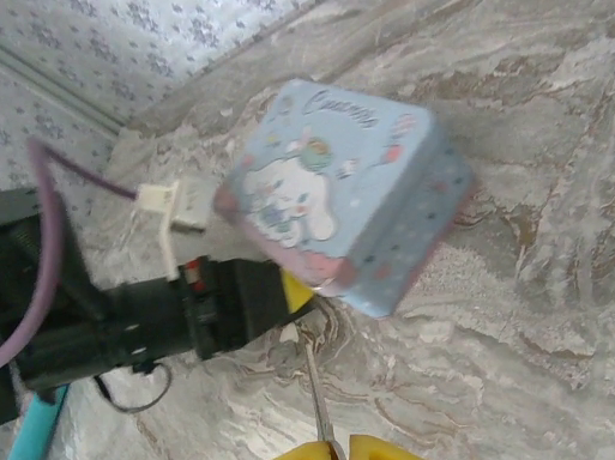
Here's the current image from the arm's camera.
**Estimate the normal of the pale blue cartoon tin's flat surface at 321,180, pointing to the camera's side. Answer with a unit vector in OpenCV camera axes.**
(-0.58, -0.42, -0.70)

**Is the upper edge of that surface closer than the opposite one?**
No.

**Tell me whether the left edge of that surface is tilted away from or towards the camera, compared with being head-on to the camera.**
Away.

